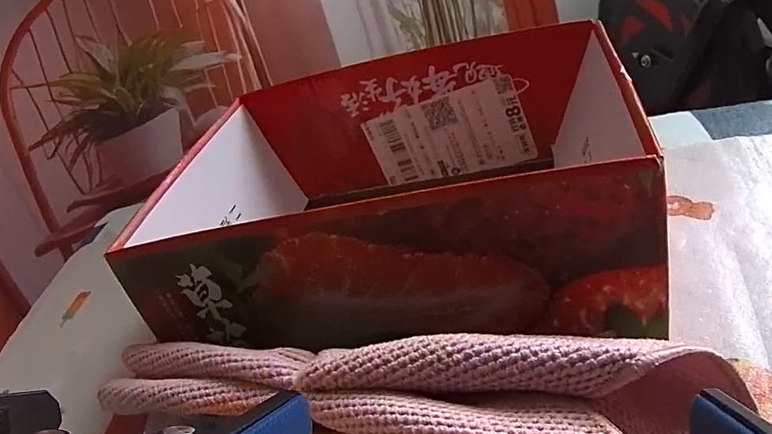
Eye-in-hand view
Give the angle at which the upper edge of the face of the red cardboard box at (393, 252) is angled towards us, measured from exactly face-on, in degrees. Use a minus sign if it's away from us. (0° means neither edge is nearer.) 37
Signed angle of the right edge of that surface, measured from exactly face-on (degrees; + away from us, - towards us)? -12
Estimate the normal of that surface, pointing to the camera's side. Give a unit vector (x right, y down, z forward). (-0.18, 0.54, -0.82)
